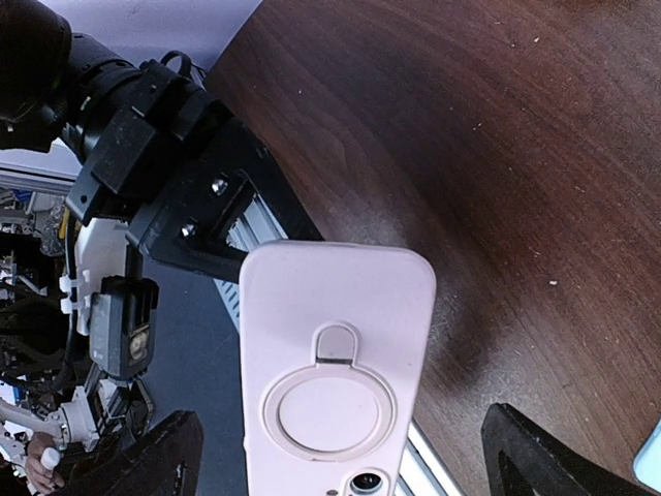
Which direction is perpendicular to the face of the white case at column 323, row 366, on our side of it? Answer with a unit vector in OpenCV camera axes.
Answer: (0.02, 0.19, -0.98)
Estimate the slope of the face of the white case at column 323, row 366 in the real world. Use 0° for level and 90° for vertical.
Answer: 38 degrees.
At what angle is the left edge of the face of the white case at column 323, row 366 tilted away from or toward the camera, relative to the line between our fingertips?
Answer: Toward the camera by 3 degrees.
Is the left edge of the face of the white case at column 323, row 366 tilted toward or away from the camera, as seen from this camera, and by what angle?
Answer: 0 degrees.
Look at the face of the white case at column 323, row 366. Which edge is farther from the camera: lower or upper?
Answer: The lower edge.
